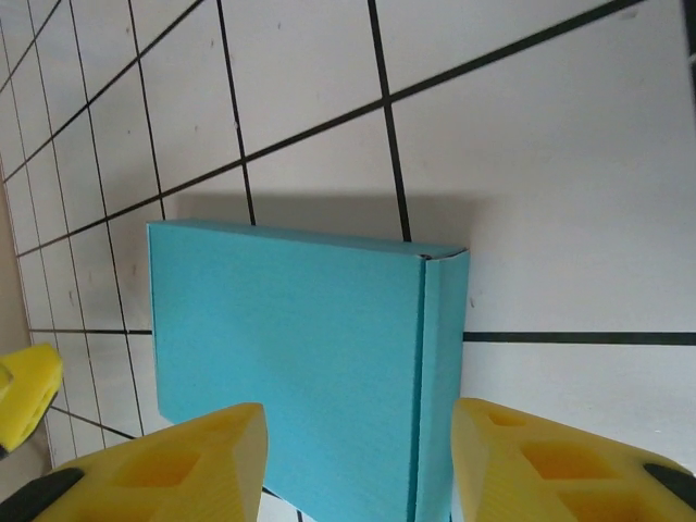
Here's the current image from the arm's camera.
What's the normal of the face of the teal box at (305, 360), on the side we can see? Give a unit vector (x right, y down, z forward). x=-0.63, y=0.12, z=-0.77
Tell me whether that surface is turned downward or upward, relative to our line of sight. down
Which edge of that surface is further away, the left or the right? left
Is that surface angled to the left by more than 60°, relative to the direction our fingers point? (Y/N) N
